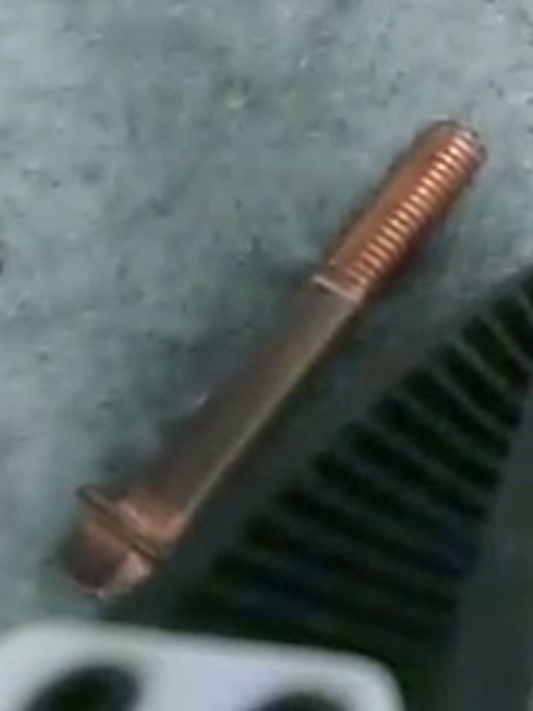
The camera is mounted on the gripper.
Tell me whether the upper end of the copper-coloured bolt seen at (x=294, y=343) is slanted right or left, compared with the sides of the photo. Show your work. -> Ends: upper (x=467, y=129); lower (x=91, y=592)
Result: right
